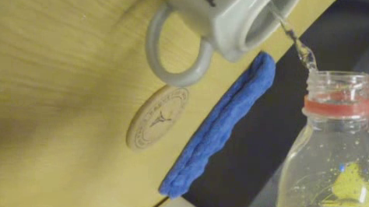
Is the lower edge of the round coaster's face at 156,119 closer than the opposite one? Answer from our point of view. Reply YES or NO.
NO
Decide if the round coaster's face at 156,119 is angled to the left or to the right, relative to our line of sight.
Right.
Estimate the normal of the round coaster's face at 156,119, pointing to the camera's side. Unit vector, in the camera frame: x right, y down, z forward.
(0.78, 0.55, -0.29)
